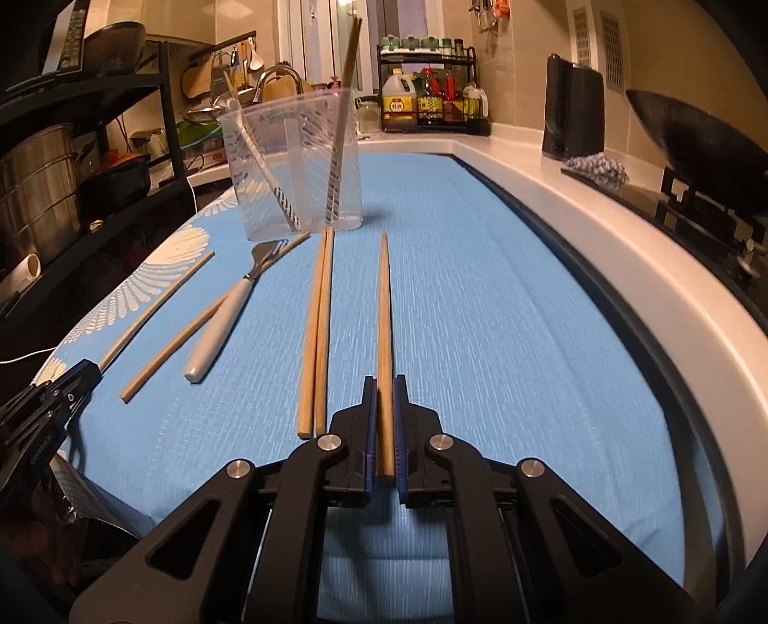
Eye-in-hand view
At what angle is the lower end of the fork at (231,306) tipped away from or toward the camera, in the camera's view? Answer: 49° toward the camera
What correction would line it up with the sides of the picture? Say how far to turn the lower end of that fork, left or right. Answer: Turn it 30° right
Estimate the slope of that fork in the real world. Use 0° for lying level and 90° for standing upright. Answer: 0°
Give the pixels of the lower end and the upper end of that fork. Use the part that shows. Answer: (191,382) and (278,234)
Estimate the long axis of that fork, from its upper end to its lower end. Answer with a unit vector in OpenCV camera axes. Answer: x=0.02, y=0.62, z=-0.79
